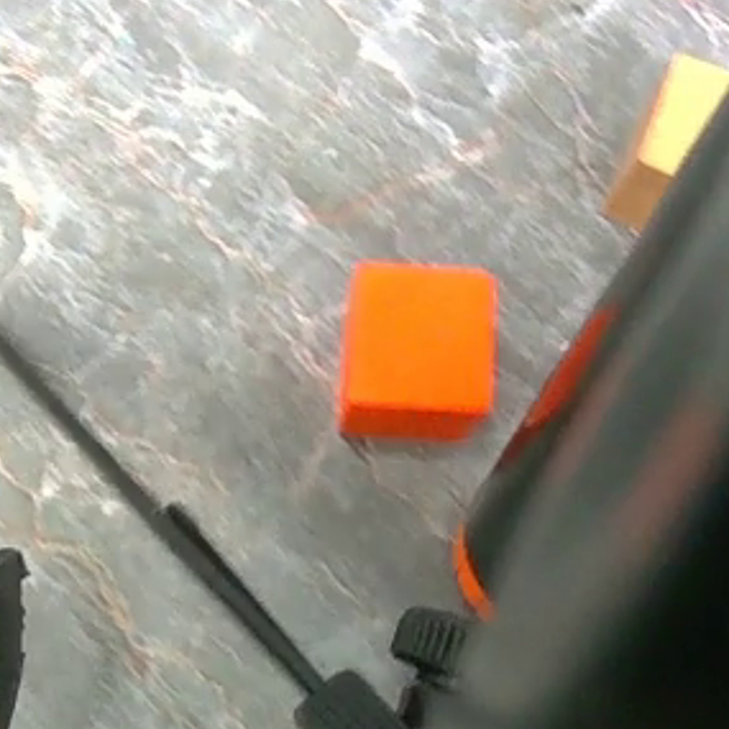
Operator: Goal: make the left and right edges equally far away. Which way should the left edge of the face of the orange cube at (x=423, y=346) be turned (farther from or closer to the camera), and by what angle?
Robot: Turn it farther from the camera by 3°
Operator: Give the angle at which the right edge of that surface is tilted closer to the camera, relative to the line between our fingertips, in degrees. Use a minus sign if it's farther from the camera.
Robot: 0
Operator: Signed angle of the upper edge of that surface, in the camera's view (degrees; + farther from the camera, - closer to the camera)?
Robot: 10
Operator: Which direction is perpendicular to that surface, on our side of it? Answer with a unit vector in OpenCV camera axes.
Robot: (0.01, -0.16, -0.99)
